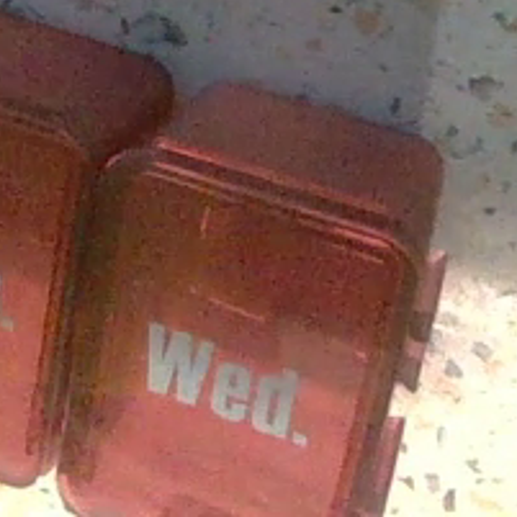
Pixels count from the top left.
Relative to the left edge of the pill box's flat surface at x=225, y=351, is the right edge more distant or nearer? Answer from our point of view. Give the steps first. Normal (right, down, forward): [-0.31, 0.46, -0.83]
Result: nearer
